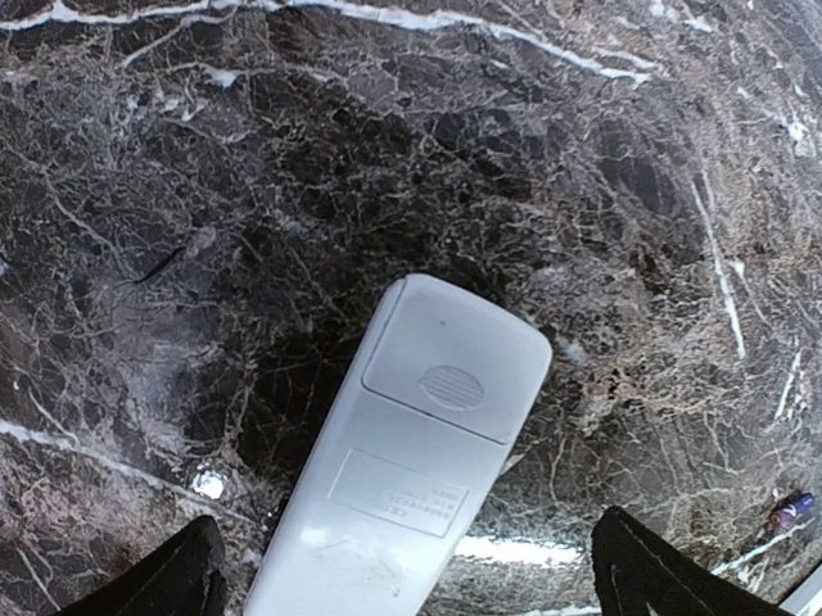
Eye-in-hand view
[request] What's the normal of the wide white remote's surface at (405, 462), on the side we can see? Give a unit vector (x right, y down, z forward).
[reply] [0.20, 0.05, -0.98]
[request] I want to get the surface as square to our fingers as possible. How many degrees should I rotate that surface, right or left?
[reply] turn it 12° left
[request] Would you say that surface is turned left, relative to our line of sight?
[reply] no
